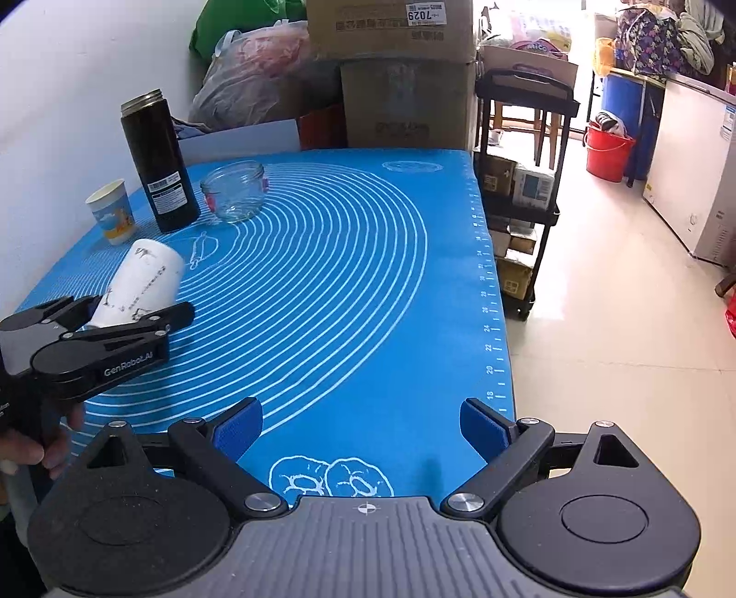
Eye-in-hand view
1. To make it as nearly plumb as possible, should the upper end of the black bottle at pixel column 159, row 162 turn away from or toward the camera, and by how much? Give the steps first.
Ends: upper column 139, row 96; lower column 183, row 227
Axis, lower to upper (right, down, forward): (-0.12, -0.77, -0.63)
Up: (-0.07, -0.75, -0.66)
Result: turn it 3° toward the camera
